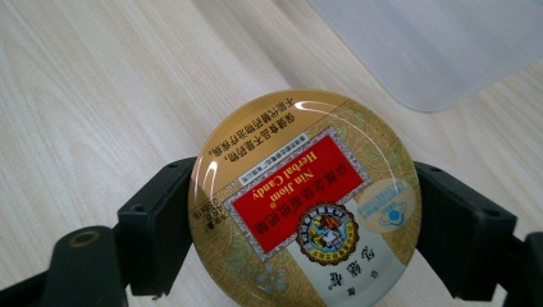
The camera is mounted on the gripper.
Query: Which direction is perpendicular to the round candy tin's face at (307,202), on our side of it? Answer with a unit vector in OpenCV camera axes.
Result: [0.00, -0.14, -0.99]
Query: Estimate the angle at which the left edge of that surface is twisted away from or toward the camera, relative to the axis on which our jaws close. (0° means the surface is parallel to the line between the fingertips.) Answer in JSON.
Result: {"direction": "away", "degrees": 1}
